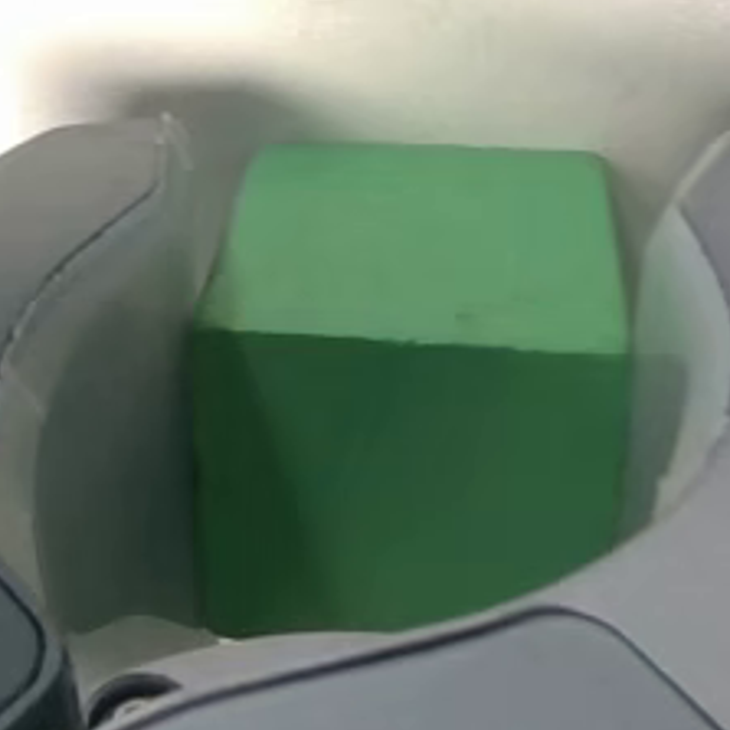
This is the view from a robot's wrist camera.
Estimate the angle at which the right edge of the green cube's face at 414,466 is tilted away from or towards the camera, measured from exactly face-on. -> towards by 4 deg
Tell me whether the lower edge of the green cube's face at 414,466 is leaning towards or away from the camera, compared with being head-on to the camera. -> away
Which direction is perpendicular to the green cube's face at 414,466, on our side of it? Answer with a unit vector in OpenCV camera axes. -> (-0.09, 0.46, -0.88)
